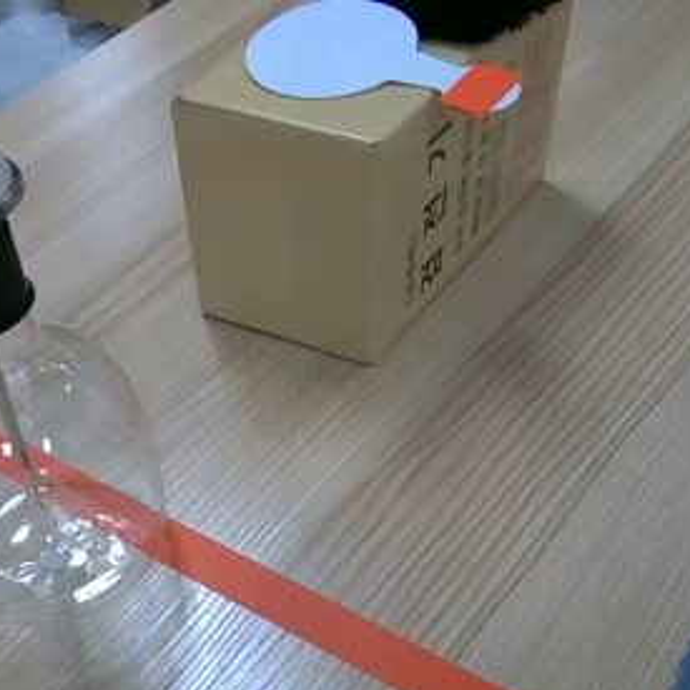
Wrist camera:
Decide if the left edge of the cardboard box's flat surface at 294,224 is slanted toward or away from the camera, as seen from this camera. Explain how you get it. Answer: Normal (right, down, forward): x=-0.48, y=0.53, z=-0.70
Result: away from the camera
